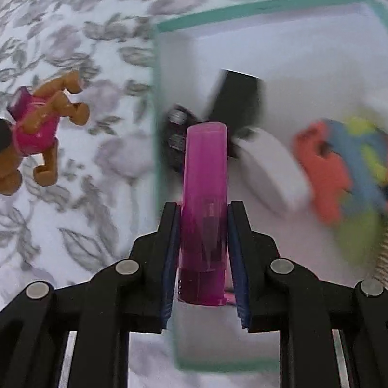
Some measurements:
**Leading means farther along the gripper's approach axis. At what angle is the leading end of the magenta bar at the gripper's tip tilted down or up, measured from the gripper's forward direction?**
up by 50 degrees

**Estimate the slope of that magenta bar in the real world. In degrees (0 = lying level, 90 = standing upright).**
2 degrees

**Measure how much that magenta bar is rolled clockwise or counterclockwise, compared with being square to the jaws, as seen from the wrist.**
clockwise by 5 degrees

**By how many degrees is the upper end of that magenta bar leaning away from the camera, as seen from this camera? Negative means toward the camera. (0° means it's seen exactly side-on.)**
11

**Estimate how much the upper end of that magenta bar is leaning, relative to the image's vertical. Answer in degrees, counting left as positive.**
-4

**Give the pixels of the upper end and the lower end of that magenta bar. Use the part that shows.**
column 210, row 122 and column 197, row 305

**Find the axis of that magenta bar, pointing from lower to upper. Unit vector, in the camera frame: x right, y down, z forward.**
(0.08, -0.97, 0.23)

